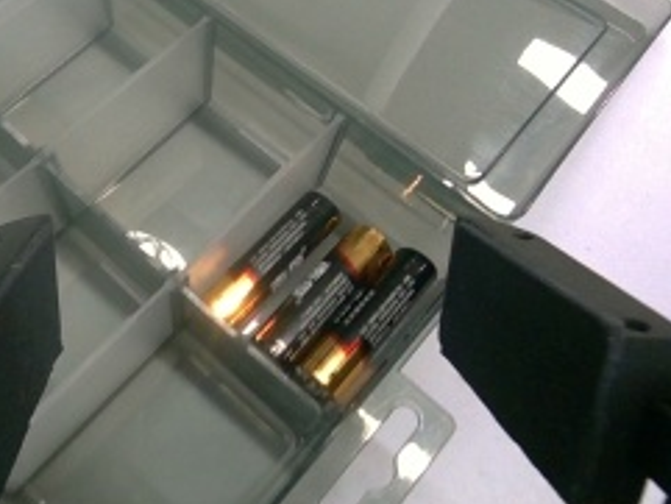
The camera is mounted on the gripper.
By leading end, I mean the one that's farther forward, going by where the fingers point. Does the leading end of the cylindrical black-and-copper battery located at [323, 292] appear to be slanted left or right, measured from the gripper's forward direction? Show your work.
Ends: upper [381, 233]; lower [267, 350]
Axis, lower to upper (right, down, forward): (0.63, -0.65, 0.42)
Fingers: (-0.22, -0.34, 0.91)
Result: Right
